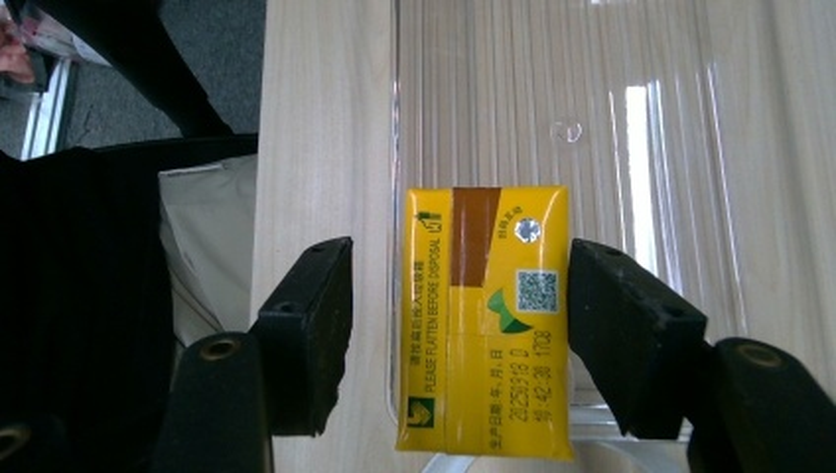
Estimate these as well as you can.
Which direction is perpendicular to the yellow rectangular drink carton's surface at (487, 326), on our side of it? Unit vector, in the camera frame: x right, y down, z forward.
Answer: x=-0.12, y=-0.17, z=-0.98
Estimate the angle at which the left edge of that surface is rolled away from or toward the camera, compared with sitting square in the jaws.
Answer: Away from the camera by 7°.
